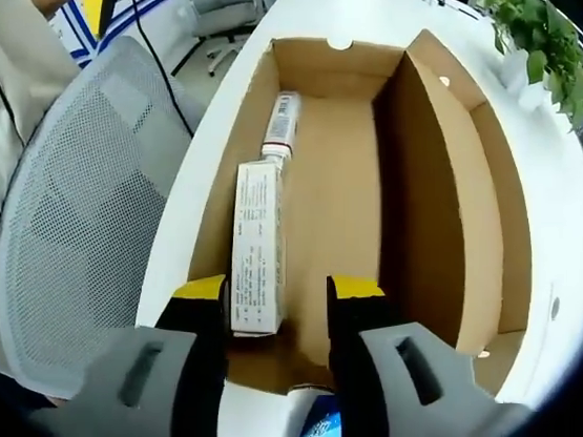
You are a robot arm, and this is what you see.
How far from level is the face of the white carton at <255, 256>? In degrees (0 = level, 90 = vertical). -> 3°.
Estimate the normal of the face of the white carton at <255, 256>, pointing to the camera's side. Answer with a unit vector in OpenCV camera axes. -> (-0.03, -0.30, -0.95)
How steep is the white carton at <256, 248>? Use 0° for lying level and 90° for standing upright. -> 1°.
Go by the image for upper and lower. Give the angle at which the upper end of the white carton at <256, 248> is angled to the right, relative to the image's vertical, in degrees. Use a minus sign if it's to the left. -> 3
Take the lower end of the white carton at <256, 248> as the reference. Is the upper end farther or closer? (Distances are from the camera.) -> Farther.
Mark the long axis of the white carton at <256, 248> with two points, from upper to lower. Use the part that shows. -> <261, 160> and <253, 335>
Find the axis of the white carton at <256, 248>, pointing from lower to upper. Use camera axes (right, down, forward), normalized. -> (0.00, -0.95, 0.30)
